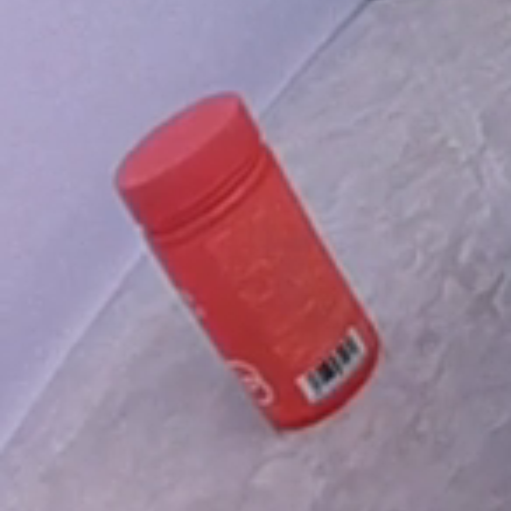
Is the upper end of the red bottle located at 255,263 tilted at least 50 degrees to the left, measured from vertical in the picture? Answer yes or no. no
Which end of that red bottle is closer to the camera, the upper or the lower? the upper end
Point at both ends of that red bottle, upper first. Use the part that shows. 171,118 and 345,404
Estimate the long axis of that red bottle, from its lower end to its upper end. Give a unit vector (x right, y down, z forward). x=-0.52, y=-0.78, z=-0.35
